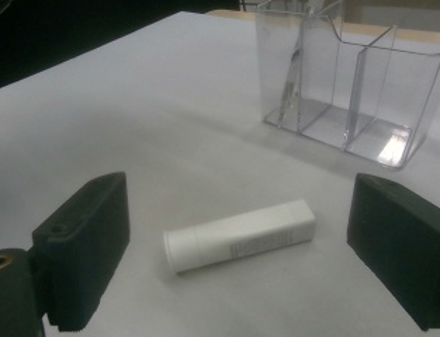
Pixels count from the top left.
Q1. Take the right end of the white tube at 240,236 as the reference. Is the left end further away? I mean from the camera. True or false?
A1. false

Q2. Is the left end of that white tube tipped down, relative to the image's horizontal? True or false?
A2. true

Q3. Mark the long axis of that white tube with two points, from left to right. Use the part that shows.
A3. 167,254 and 314,218

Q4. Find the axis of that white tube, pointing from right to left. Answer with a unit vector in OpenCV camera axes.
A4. (-0.97, 0.22, -0.14)

